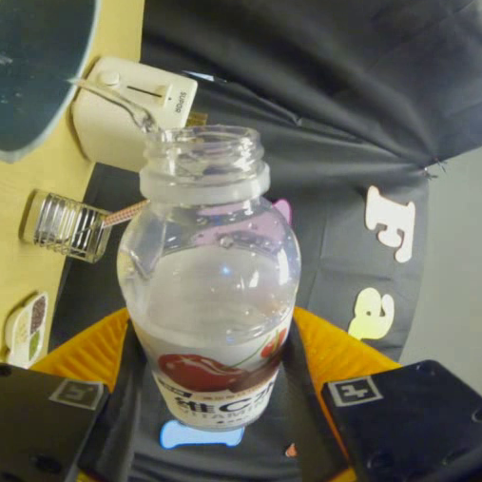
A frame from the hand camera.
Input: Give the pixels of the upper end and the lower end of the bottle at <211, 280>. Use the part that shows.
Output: <204, 126> and <221, 430>
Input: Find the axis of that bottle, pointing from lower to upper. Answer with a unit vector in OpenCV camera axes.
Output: (-0.03, -0.97, -0.25)
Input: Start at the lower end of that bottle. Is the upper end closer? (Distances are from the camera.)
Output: yes
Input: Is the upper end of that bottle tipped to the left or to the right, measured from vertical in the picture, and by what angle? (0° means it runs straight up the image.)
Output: to the left by 3°
